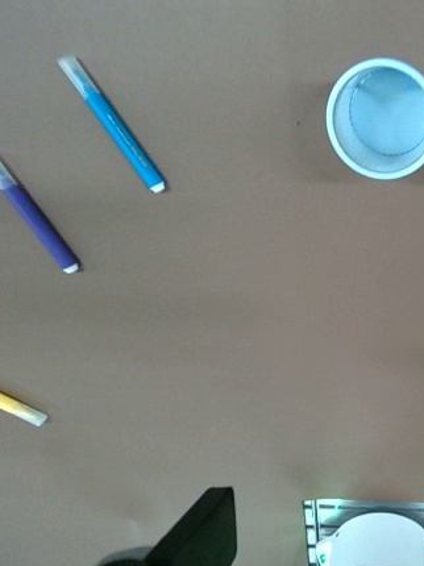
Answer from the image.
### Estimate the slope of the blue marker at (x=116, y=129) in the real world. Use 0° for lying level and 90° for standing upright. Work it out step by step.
Ends: lower (x=161, y=191); upper (x=63, y=56)
Axis, upper to lower (right, down, forward): (0.56, 0.82, 0.11)
Up: (-0.36, 0.37, -0.86)
Result: 1 degree

